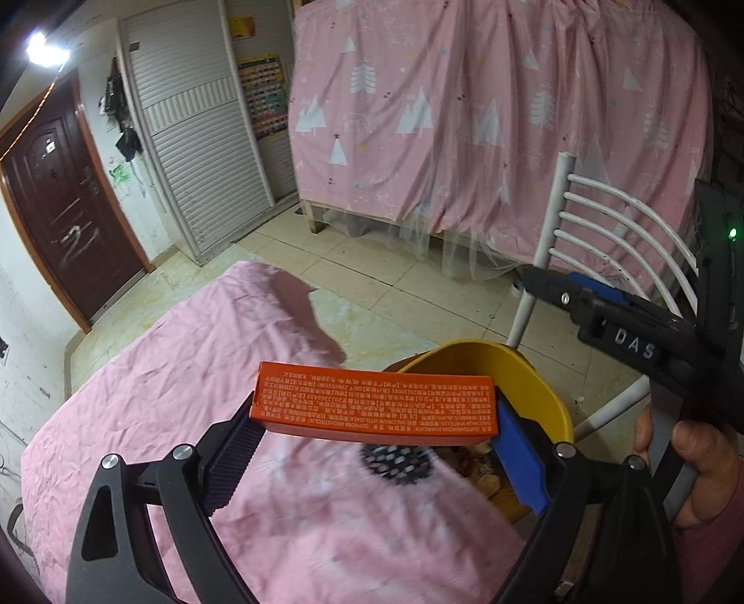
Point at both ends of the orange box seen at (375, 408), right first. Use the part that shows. (498, 412) and (252, 393)
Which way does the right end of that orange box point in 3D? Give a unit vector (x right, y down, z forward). [1.00, 0.08, -0.02]
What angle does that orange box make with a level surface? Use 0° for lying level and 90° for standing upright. 10 degrees
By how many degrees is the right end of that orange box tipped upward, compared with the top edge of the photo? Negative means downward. -4
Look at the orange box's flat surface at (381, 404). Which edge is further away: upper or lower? the upper edge
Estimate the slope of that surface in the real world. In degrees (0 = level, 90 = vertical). 13 degrees
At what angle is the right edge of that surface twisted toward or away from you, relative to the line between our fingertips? 1 degree away from me
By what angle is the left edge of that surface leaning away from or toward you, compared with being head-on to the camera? 3 degrees toward me
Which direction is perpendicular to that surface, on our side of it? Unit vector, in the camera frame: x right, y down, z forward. [0.02, -0.57, -0.82]
